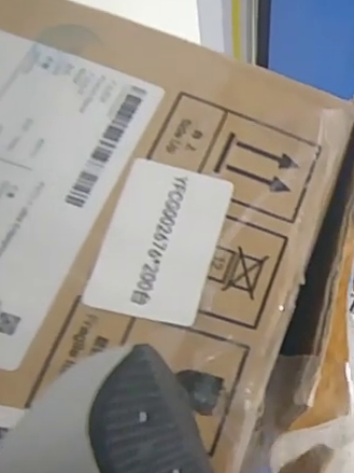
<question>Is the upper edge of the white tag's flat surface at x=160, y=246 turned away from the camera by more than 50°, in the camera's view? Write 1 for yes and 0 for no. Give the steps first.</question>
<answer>Normal (right, down, forward): x=-0.09, y=-0.52, z=-0.85
Result: 0</answer>
